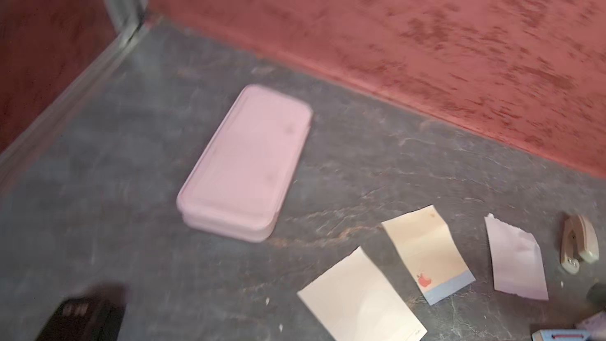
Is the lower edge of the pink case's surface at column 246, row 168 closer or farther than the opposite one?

closer

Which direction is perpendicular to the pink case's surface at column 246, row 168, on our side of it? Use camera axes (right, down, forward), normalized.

(0.10, -0.66, -0.75)

